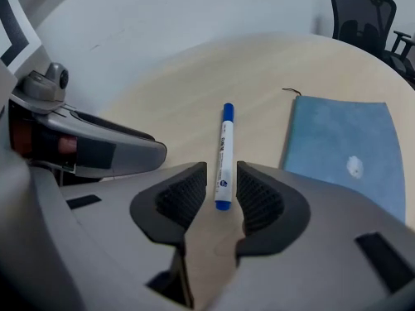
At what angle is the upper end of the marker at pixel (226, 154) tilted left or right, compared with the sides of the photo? right by 3°
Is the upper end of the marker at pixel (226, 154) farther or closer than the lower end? farther
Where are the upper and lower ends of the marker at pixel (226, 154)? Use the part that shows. (228, 103) and (222, 210)
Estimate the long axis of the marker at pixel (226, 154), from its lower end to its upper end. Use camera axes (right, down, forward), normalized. (0.13, -0.92, 0.38)
